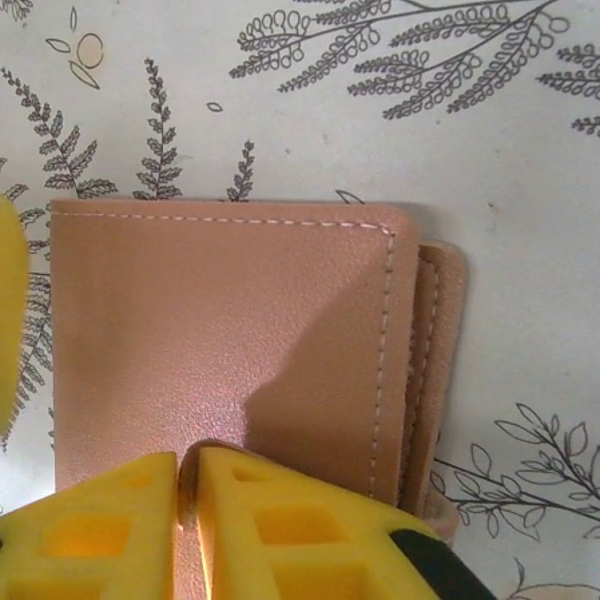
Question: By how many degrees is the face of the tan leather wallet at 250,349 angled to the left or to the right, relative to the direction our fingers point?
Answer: To the left by 34°.

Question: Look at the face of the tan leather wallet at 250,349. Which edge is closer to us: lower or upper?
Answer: The upper edge.

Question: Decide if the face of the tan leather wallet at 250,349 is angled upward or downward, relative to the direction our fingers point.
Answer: Upward.

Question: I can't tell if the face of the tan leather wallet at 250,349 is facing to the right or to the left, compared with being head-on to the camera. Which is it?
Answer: To the left.

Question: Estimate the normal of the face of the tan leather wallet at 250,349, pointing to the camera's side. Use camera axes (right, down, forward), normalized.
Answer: [-0.35, 0.17, -0.92]

